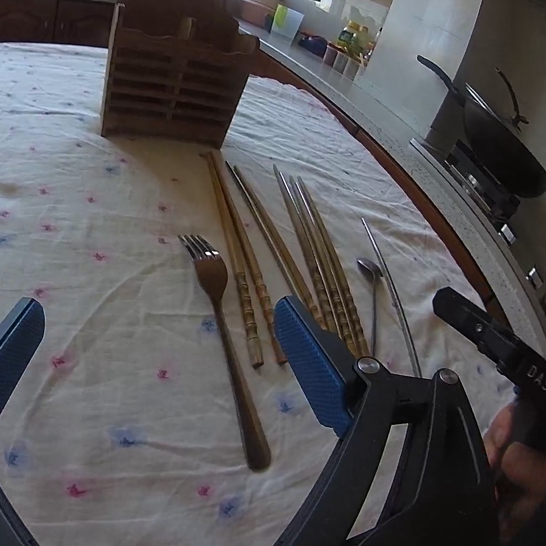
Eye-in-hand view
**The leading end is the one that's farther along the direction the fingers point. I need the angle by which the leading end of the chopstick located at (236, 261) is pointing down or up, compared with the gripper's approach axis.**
up by 27 degrees

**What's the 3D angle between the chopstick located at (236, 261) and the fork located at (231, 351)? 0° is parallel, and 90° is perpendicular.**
7 degrees

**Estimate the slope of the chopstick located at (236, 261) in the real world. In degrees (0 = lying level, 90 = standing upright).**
1 degree

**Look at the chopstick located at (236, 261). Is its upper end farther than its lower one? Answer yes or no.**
yes

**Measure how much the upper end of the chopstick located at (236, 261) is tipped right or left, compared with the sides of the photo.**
left by 13 degrees

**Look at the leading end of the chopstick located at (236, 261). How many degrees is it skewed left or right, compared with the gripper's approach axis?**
left by 1 degree

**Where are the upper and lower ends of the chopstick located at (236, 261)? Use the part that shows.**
(208, 154) and (258, 368)

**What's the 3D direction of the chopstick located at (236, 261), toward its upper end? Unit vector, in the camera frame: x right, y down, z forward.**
x=-0.26, y=-0.79, z=0.55

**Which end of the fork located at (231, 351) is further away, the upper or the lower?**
the upper end

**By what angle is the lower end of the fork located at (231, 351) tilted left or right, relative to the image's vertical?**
right by 14 degrees

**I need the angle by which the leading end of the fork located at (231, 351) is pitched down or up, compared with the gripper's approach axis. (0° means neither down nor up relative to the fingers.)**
up by 30 degrees

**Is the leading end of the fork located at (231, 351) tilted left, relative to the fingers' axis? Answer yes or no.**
yes

